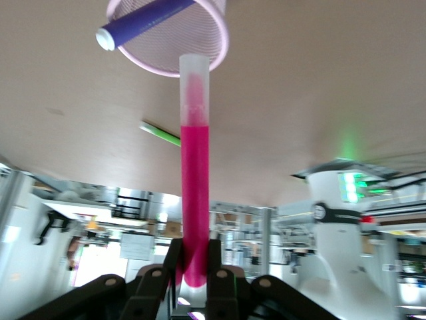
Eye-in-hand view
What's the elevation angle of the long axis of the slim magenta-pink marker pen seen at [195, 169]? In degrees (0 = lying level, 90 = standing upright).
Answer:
60°
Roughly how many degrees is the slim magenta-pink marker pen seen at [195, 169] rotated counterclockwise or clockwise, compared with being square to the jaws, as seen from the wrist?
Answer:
1° clockwise
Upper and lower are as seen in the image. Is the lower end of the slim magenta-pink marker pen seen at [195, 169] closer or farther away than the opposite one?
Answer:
farther away
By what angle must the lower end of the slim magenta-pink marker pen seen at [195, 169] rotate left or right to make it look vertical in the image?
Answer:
0°
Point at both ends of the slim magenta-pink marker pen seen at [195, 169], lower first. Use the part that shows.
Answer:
[196, 287] and [195, 54]
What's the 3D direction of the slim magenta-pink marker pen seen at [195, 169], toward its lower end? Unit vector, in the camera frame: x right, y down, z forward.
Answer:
(0.00, 0.99, 0.17)
